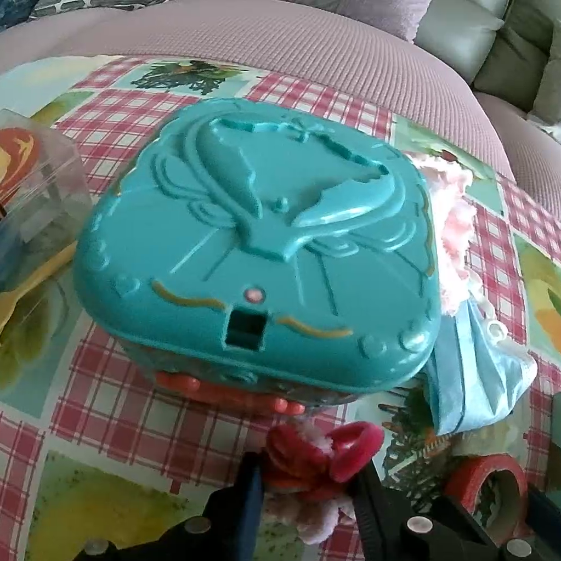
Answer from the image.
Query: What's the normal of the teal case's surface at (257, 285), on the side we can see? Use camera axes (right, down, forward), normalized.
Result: x=0.07, y=-0.47, z=-0.88
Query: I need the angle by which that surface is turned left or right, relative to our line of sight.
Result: 1 degree right
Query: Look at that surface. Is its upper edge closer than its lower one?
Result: Nope
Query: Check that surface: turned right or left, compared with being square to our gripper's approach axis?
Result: Right
